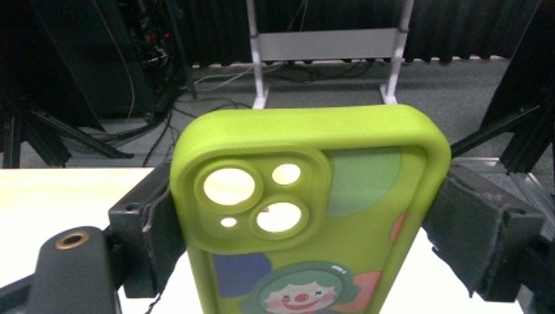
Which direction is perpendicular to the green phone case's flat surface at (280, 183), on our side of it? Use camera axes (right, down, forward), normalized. [0.11, 0.53, -0.84]
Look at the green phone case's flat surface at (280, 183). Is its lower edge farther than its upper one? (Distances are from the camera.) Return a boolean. true
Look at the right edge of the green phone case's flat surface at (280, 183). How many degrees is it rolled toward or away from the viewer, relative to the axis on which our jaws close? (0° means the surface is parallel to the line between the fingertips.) away by 6 deg
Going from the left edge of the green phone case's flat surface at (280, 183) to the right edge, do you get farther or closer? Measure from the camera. farther
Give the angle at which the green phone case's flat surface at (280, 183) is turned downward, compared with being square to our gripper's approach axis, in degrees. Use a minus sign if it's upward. 14
